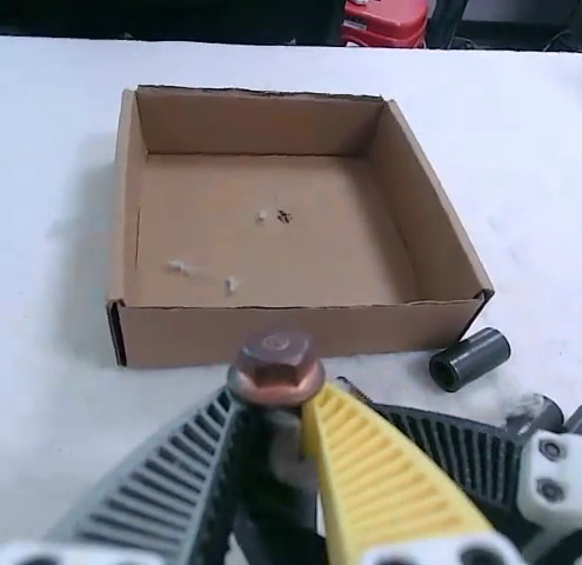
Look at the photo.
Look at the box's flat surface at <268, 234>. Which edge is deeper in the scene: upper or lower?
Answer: upper
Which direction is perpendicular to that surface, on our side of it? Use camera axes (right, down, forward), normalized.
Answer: (0.08, -0.66, -0.74)
